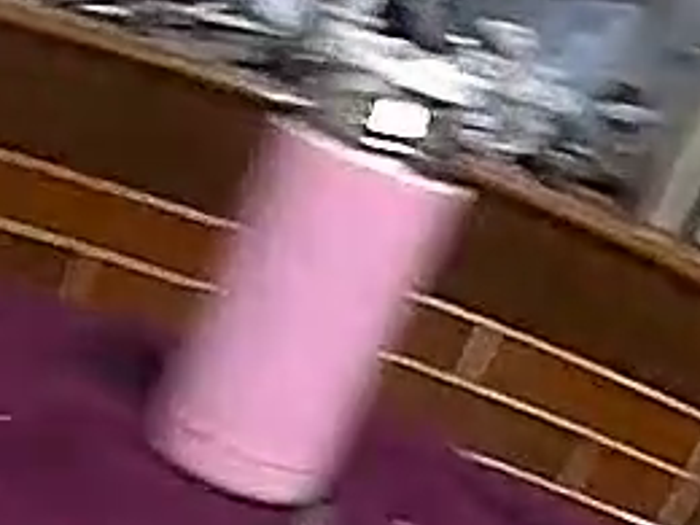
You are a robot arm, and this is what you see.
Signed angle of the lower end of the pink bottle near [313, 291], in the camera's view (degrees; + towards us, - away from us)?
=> -12
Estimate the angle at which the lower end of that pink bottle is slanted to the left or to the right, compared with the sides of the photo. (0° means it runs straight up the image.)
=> To the left by 22°
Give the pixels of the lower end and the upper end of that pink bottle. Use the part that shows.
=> [234, 493] and [393, 92]
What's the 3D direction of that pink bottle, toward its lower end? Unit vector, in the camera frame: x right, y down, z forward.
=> [-0.36, 0.92, 0.18]
